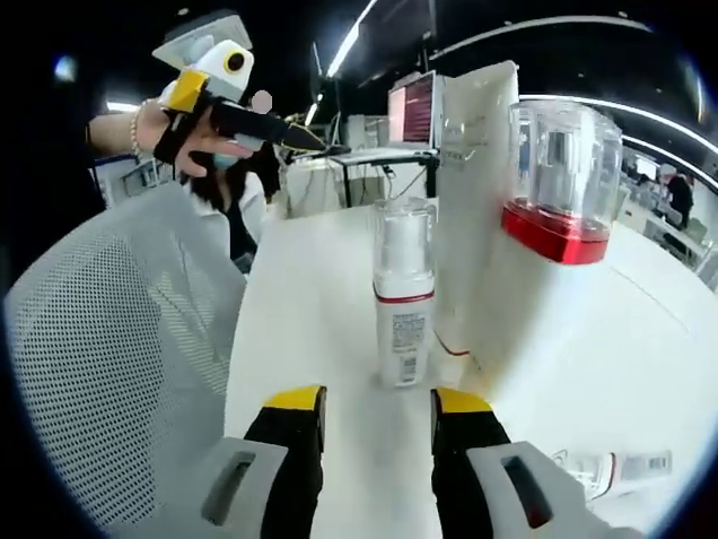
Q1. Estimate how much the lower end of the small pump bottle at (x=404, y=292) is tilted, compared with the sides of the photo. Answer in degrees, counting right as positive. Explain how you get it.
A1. Ends: lower (x=403, y=387); upper (x=402, y=197)
Result: 1

